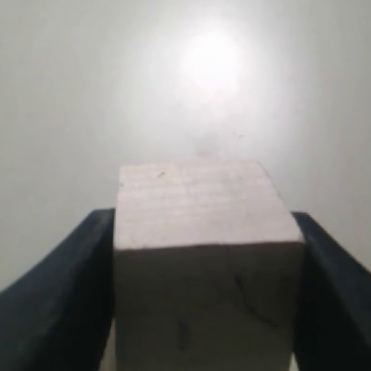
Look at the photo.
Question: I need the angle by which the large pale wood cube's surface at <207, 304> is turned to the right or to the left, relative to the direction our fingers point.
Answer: Right by 6 deg.

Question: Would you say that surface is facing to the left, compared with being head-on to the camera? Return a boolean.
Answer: False

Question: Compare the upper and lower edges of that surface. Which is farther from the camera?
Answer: Lower.

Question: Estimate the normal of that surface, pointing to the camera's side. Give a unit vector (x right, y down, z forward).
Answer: [0.08, 0.44, -0.89]

